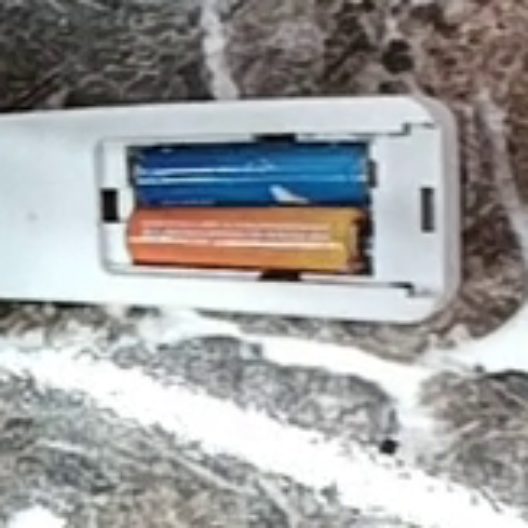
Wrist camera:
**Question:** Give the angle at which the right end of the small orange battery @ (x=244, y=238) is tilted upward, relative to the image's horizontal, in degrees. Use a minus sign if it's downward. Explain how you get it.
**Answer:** Ends: right (x=361, y=241); left (x=127, y=237)
Result: -1

